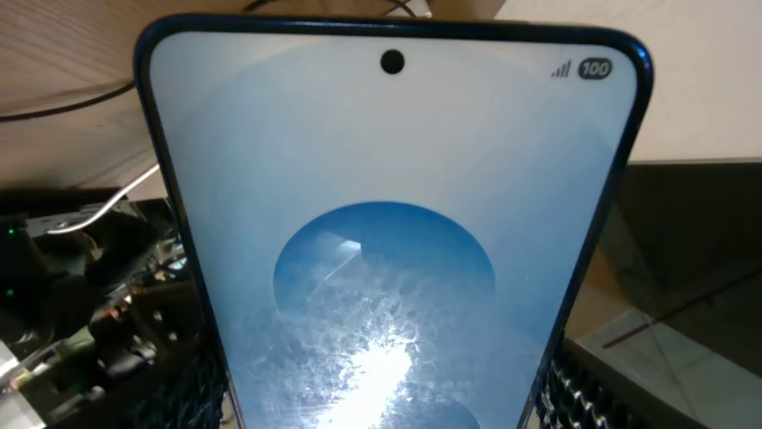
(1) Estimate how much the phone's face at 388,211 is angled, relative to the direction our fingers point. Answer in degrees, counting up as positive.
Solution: -1
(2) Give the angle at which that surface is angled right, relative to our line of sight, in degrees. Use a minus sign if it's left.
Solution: -1
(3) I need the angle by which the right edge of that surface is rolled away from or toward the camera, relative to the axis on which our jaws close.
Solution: 1° toward
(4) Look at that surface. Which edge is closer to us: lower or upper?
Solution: upper
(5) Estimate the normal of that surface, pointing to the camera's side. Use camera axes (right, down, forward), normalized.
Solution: (-0.03, 0.45, -0.89)
